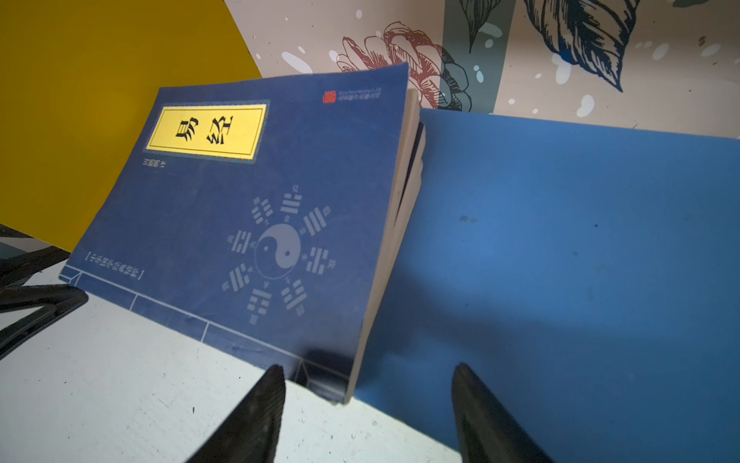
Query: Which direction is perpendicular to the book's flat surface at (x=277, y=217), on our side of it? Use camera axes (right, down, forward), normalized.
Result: x=-0.29, y=-0.22, z=-0.93
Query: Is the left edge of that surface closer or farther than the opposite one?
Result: Farther
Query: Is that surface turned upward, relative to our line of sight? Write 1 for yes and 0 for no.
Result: 1
